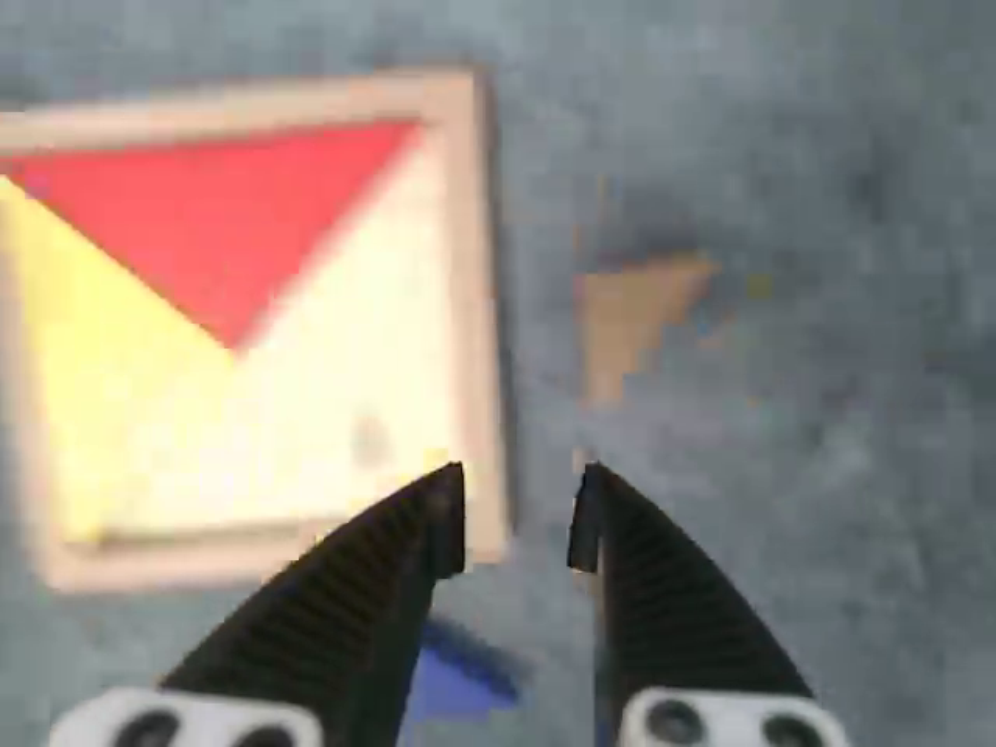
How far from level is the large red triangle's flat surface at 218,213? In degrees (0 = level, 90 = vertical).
1 degree
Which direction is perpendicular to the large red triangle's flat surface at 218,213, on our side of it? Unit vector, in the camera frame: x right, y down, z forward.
x=-0.03, y=0.20, z=-0.98
